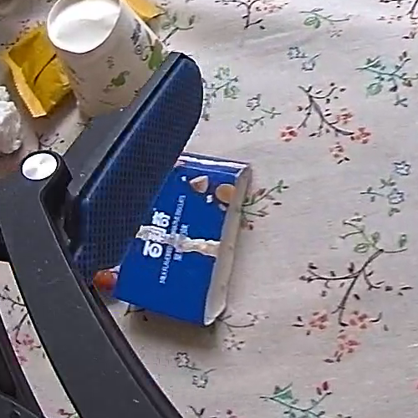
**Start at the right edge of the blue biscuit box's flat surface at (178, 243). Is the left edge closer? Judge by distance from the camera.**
no

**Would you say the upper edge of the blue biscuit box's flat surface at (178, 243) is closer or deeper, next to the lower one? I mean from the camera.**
deeper

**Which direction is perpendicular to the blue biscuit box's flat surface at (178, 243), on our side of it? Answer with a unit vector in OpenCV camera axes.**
x=-0.31, y=-0.33, z=-0.89

